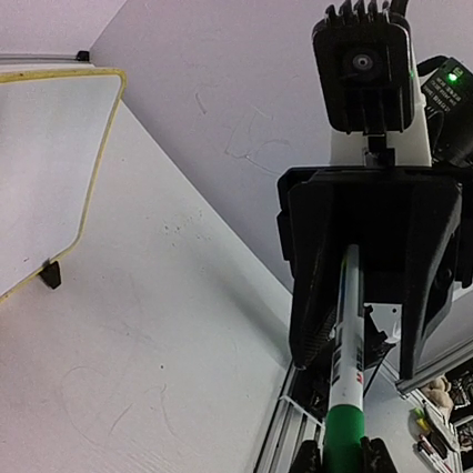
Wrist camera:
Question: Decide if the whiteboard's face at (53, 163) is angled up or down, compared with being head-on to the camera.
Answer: Down.

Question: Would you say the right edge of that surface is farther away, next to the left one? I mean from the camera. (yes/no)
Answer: Yes.

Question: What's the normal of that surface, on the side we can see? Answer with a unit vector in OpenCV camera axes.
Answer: x=0.86, y=0.51, z=-0.09

